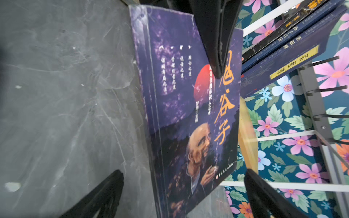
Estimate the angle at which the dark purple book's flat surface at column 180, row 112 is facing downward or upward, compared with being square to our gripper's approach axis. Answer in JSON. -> {"direction": "up", "degrees": 8}
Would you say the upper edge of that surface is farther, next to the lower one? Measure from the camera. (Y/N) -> N
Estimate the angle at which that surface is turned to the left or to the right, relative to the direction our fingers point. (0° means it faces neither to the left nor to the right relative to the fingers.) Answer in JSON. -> {"direction": "right", "degrees": 41}
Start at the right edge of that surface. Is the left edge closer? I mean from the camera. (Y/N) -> Y
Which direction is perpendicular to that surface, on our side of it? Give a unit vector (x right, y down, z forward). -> x=0.61, y=0.27, z=-0.75
